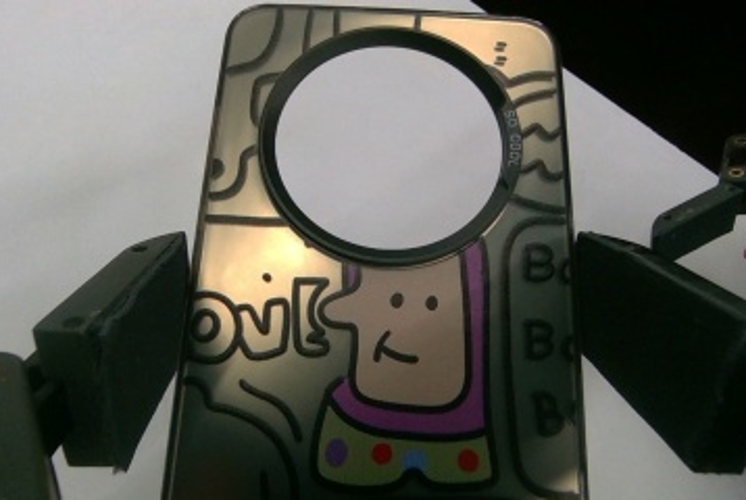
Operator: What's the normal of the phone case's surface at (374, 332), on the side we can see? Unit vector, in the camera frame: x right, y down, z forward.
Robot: x=0.06, y=-0.27, z=-0.96
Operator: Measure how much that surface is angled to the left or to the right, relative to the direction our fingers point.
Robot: To the left by 2 degrees.
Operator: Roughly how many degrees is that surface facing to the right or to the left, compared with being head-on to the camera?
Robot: To the right by 4 degrees.
